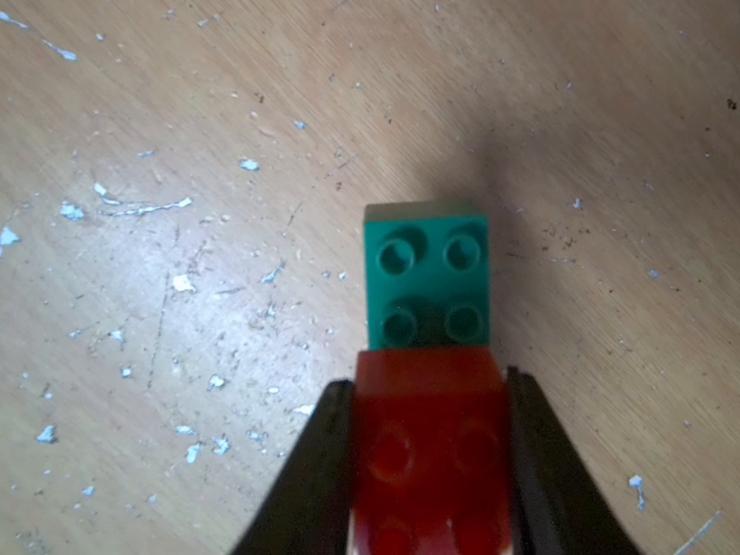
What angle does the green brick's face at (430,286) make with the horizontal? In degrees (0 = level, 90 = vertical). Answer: 10°.
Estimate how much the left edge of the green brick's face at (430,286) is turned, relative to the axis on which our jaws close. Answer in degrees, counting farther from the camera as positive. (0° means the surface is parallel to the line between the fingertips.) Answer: -1
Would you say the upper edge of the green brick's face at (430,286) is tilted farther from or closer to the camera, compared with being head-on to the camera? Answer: Closer to the camera.
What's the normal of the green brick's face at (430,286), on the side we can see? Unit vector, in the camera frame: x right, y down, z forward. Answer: (-0.07, 0.20, -0.98)
